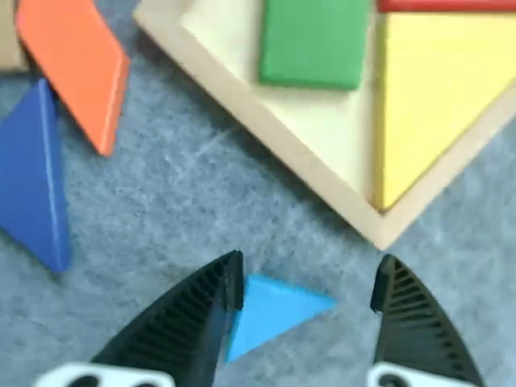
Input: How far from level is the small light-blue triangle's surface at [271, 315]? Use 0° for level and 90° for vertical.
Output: 5 deg
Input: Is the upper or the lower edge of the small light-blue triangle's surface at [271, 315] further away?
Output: lower
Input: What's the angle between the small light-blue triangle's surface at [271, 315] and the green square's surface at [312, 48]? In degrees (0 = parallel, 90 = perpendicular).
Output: 4 deg
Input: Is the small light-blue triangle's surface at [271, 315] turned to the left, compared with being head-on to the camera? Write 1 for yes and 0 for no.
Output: 0
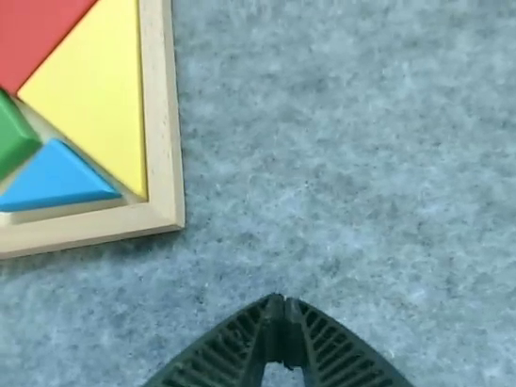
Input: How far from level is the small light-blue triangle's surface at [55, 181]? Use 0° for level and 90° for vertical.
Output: 2 deg
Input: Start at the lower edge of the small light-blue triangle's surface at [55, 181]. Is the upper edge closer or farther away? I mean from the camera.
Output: farther away
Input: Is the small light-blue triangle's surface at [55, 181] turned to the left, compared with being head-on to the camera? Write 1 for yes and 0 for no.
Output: 1
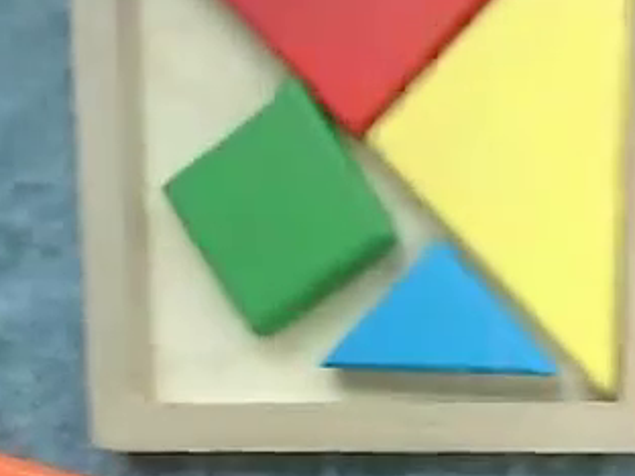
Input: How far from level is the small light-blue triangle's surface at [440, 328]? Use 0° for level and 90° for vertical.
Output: 1 deg
